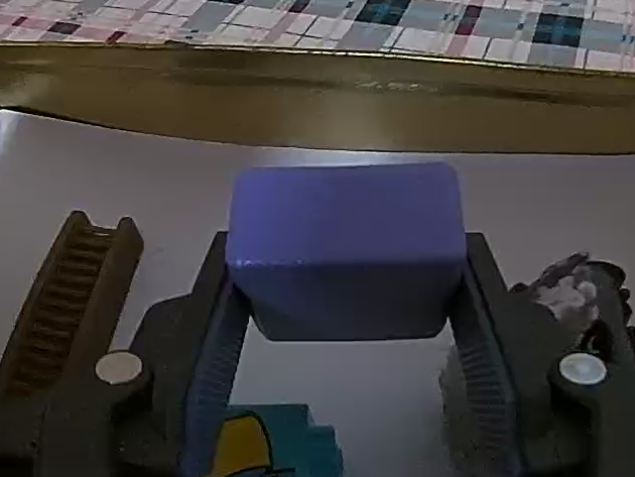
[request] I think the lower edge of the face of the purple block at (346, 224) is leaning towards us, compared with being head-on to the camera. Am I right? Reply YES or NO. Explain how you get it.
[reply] Normal (right, down, forward): [-0.17, -0.41, -0.90]
Result: YES
